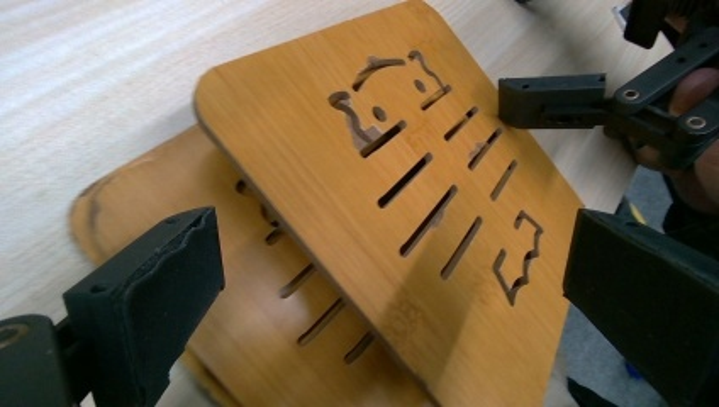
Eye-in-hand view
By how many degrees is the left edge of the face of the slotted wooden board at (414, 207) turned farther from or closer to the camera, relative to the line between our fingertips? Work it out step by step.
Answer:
Normal (right, down, forward): [0.52, -0.36, -0.77]
Line between the fingertips: [1.00, 0.00, 0.00]
Result: 31 degrees closer to the camera.
